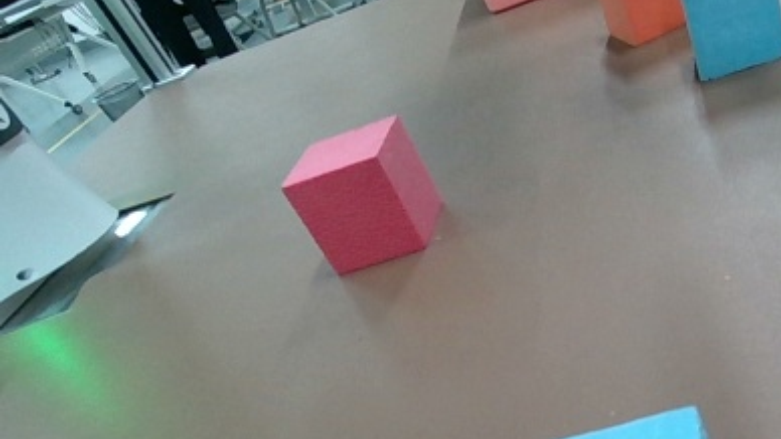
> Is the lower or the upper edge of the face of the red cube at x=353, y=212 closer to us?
Upper
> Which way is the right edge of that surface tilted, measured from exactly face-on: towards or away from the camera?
Towards
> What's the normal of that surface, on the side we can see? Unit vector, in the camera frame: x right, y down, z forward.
x=-0.24, y=0.47, z=-0.85
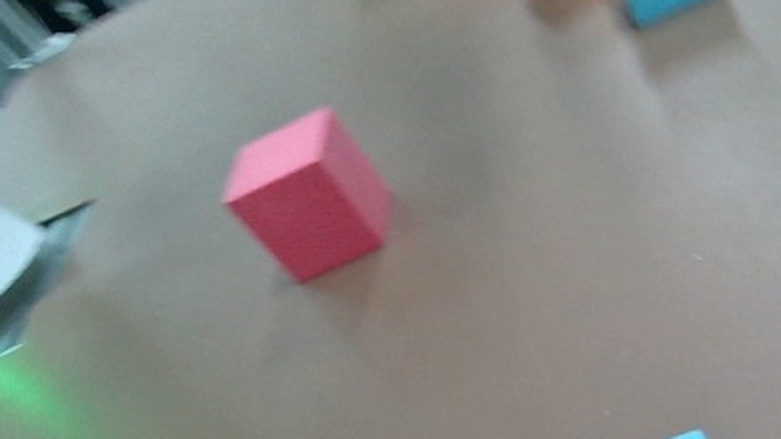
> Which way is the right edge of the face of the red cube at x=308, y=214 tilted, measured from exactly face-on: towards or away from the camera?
Towards
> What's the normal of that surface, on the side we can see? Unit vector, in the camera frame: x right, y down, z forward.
x=-0.09, y=0.54, z=-0.84
